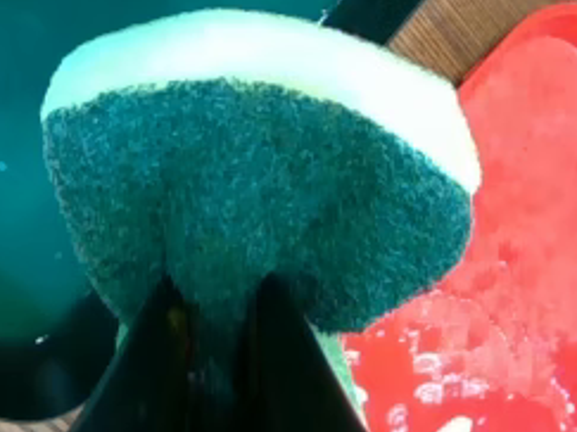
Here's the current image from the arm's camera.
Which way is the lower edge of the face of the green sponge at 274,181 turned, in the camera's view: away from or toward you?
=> Away.
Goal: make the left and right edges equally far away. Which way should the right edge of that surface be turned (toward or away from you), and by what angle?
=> Turn it 2 degrees toward me.
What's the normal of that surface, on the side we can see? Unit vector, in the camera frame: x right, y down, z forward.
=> (0.03, 0.72, -0.69)
